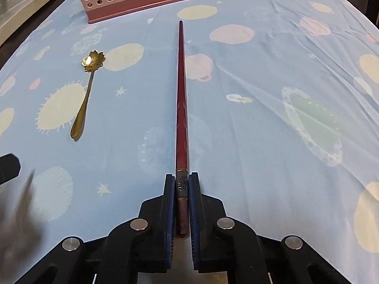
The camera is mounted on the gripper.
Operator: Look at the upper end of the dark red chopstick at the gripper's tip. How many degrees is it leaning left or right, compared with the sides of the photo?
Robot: 0°
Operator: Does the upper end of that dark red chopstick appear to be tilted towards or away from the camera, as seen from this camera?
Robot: away
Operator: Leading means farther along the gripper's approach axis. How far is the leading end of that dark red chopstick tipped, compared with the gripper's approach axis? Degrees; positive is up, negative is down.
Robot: 37
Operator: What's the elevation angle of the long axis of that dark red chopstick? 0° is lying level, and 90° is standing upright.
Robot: 1°
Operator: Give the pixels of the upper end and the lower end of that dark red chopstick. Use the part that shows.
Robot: x=181, y=20 and x=182, y=237
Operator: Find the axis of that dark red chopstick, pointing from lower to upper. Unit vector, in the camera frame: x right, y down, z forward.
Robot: x=-0.03, y=-0.82, z=0.57
